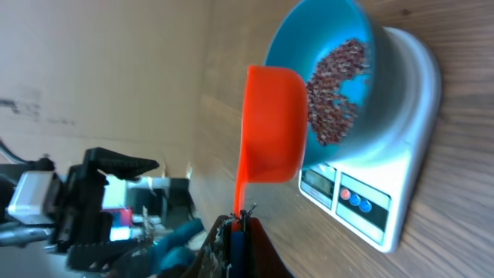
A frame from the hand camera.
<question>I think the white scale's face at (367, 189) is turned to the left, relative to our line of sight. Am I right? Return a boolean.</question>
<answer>true</answer>
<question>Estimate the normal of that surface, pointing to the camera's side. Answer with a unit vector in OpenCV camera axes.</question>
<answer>[-0.91, 0.02, -0.41]</answer>
